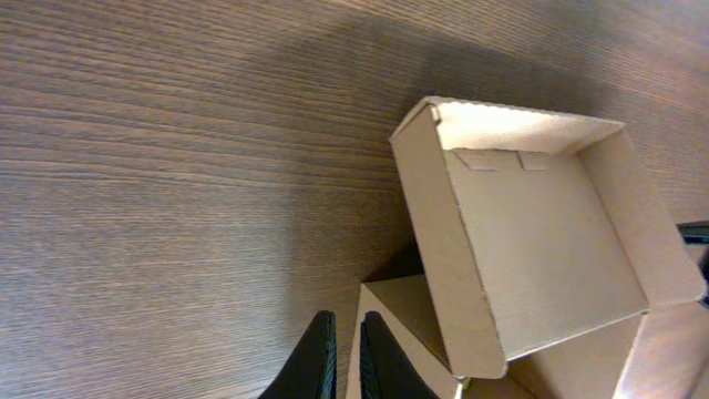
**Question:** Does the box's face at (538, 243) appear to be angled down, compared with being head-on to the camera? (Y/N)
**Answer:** N

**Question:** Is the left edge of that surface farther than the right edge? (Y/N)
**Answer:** N

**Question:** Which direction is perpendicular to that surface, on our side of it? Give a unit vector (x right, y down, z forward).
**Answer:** [0.44, -0.43, -0.79]

